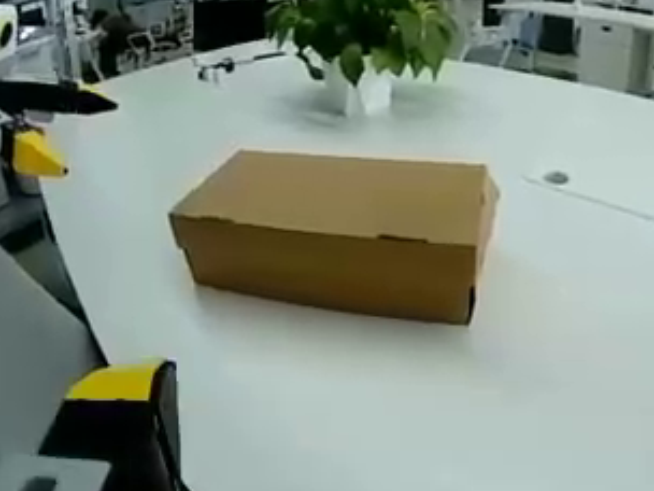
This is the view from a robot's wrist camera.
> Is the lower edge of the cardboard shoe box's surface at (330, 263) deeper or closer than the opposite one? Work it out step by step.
Normal (right, down, forward): (-0.33, 0.60, -0.73)
Result: Deeper.
